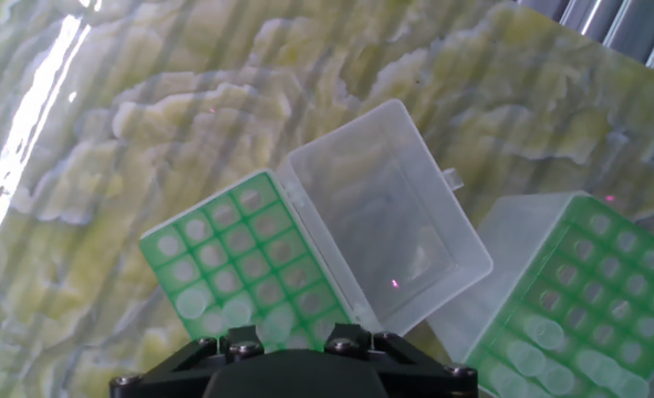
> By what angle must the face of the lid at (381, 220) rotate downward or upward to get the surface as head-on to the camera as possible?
Turn it 2 degrees up
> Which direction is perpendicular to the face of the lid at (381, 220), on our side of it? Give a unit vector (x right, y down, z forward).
[0.02, 0.00, -1.00]
